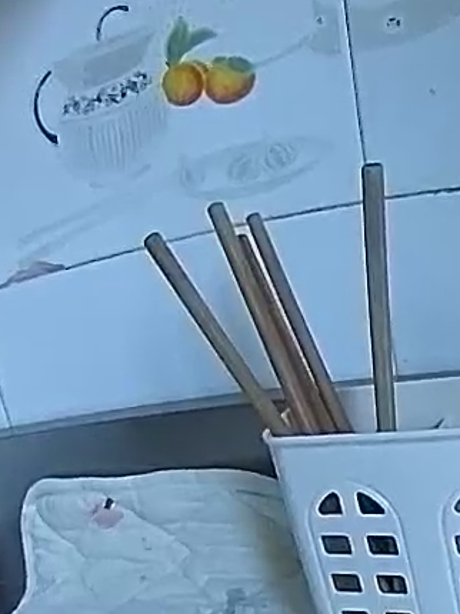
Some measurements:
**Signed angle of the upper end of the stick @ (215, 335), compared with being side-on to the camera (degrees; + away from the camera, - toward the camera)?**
-8

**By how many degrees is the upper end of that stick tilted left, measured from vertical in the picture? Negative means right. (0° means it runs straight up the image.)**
34

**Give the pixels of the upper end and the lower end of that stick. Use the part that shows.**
(148, 235) and (284, 435)

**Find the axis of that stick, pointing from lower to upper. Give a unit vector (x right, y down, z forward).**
[-0.56, -0.82, -0.11]

